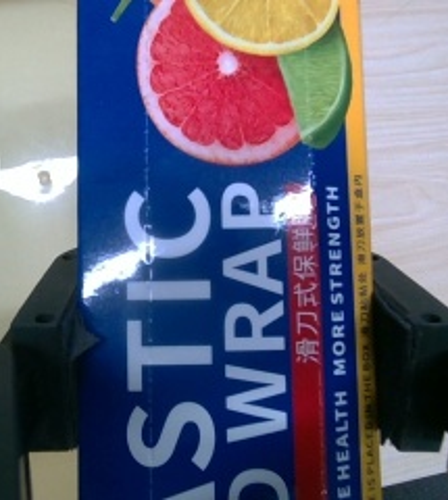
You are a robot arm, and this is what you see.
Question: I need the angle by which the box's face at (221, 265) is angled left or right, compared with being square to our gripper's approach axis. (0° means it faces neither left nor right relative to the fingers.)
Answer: 0°.

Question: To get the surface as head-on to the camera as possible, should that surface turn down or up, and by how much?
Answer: Turn it 3° down.

